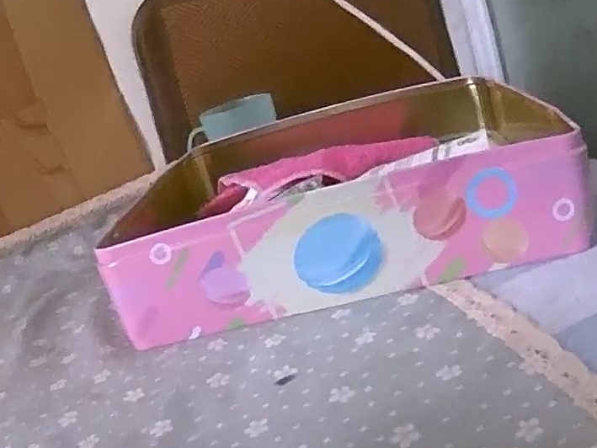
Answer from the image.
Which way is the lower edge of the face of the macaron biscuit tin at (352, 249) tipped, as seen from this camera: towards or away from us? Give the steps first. Normal (right, down, forward): x=-0.09, y=0.31, z=-0.95
Result: Away
